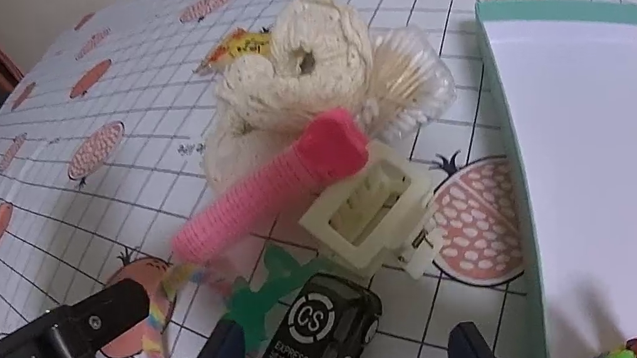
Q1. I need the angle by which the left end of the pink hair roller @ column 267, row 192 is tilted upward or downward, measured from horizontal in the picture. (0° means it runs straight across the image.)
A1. 35 deg down.

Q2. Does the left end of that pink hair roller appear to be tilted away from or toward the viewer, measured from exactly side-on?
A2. Away.

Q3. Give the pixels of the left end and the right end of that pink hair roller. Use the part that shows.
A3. column 175, row 259 and column 361, row 129

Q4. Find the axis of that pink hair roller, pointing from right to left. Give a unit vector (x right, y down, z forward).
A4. [-0.79, 0.52, 0.32]

